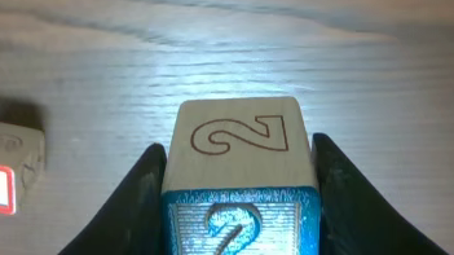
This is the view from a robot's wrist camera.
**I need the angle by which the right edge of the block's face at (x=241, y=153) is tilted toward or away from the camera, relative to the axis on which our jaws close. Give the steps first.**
Normal (right, down, forward): (-0.04, -0.81, -0.59)
Line between the fingertips: (1.00, 0.01, -0.01)
Result: 3° toward the camera.

